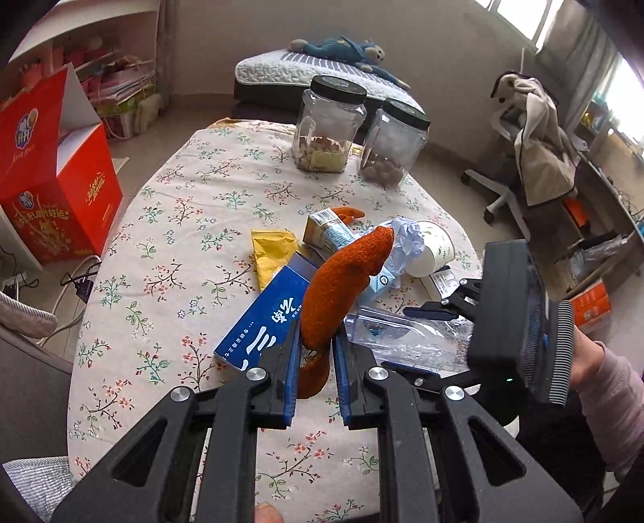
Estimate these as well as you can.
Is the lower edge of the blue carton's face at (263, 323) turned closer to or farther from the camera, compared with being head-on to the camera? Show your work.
Normal (right, down, forward): [0.18, -0.48, -0.86]
Result: Closer.

